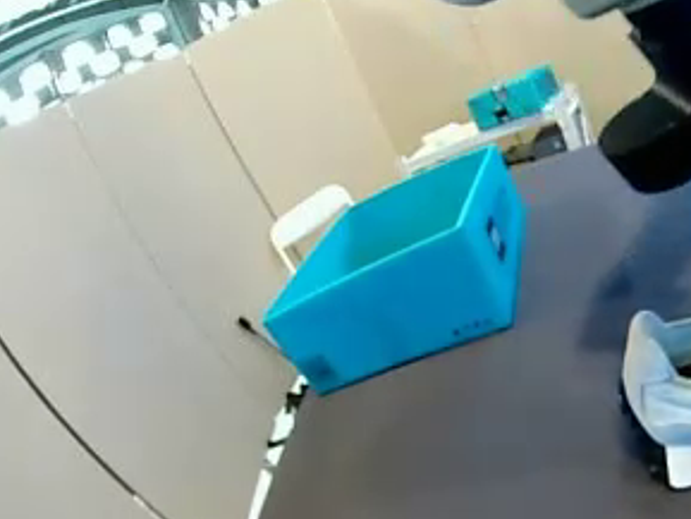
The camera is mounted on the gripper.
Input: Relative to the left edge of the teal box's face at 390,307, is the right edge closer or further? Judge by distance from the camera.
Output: Closer
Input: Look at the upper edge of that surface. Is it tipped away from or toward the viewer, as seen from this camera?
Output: Toward the viewer
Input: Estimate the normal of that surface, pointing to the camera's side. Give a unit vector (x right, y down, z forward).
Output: (-0.29, 0.48, -0.83)
